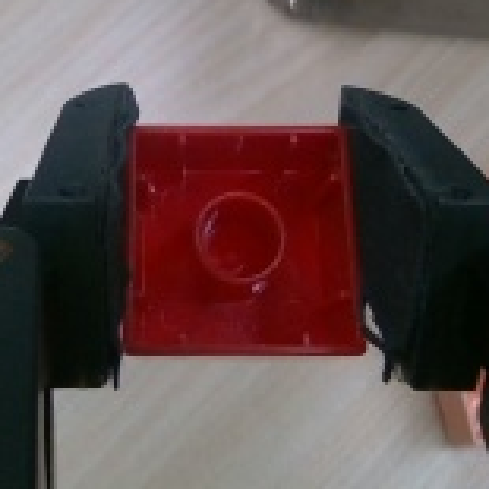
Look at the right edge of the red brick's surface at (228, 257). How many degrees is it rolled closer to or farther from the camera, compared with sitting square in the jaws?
1° farther
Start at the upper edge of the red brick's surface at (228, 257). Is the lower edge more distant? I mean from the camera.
no
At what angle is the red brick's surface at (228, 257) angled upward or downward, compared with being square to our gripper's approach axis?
43° up
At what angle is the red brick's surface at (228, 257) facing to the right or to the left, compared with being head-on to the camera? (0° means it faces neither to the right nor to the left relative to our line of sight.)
6° right
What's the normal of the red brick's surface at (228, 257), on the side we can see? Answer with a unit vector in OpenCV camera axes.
x=0.12, y=-0.26, z=-0.96
